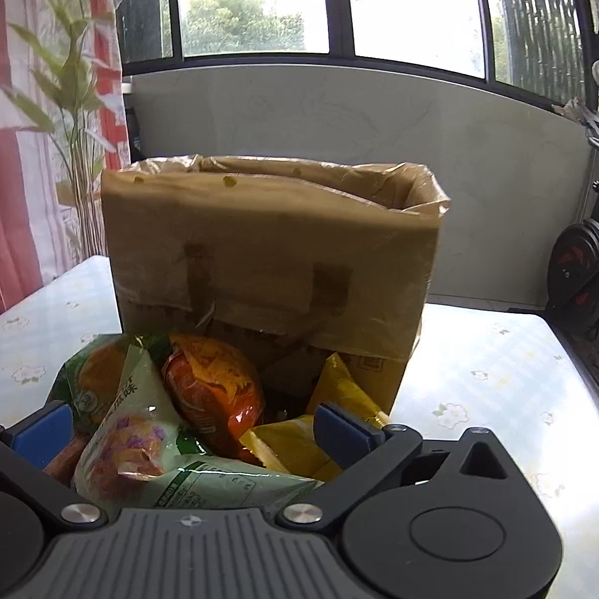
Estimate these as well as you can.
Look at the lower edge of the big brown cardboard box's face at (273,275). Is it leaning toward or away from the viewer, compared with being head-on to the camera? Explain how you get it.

Normal (right, down, forward): (-0.27, 0.46, -0.85)
Result: away from the viewer

